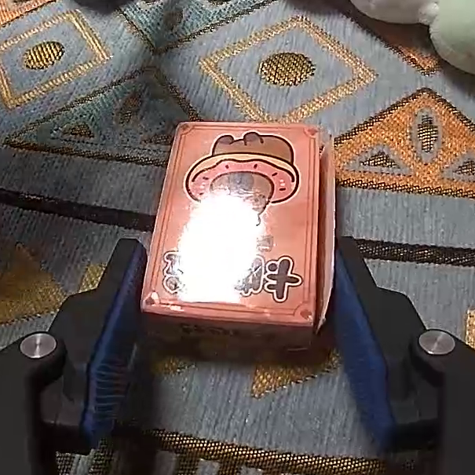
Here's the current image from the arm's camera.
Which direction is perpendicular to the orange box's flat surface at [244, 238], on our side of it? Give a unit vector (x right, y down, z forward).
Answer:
[-0.15, -0.41, -0.90]
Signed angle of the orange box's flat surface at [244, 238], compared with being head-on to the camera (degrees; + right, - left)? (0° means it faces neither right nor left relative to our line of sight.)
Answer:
-9
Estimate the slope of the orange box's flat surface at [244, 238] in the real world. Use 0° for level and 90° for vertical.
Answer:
4 degrees
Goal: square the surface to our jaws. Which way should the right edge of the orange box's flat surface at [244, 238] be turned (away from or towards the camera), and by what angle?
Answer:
turn it 10 degrees away from the camera
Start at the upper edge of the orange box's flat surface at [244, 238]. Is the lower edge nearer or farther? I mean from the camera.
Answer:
nearer
